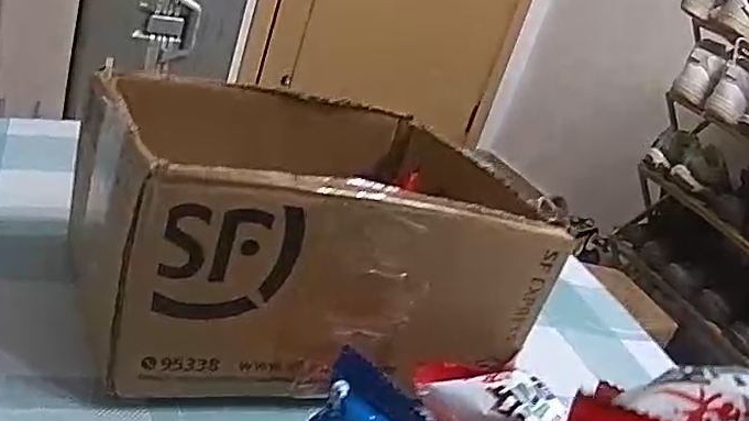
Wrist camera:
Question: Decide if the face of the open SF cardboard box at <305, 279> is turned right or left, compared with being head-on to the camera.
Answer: Right.

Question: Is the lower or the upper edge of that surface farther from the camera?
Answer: Lower.

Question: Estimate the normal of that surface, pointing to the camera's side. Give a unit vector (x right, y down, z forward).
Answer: x=0.40, y=0.38, z=-0.83

